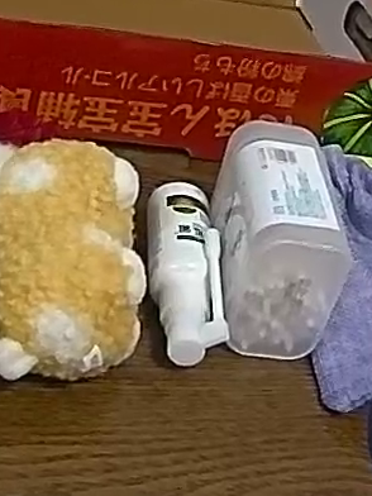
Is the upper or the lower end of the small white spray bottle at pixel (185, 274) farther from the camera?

upper

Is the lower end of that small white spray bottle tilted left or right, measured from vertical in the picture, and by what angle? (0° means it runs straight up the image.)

7° right

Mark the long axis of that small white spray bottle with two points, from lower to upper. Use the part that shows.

(197, 366) and (173, 182)

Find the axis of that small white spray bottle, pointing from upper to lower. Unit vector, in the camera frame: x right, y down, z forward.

[0.10, 0.71, -0.70]

